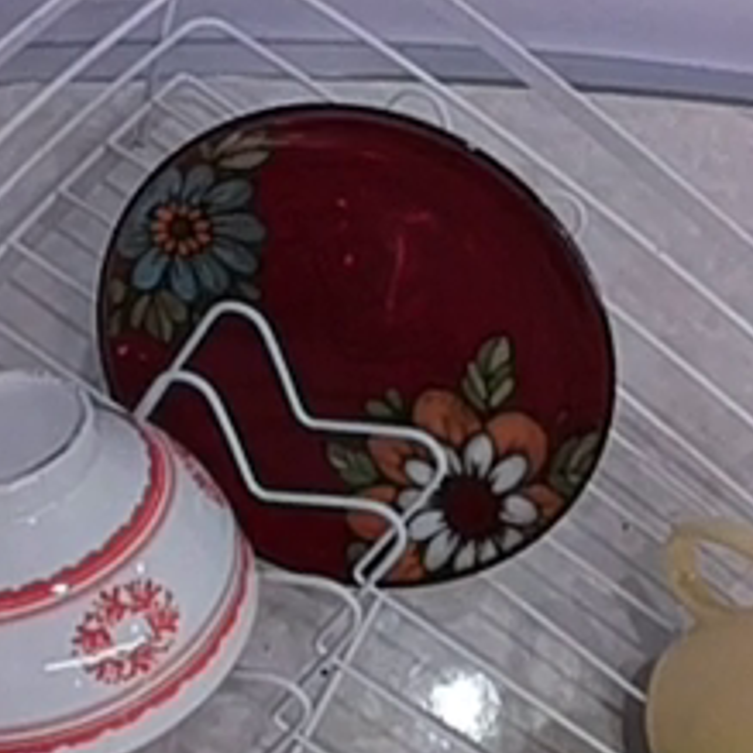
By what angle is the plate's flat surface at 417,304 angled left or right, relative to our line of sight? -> 18 degrees left.
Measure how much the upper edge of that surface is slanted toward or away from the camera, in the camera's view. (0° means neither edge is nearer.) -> 18 degrees toward the camera.
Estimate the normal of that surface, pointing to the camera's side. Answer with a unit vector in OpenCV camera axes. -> (-0.32, 0.36, -0.88)
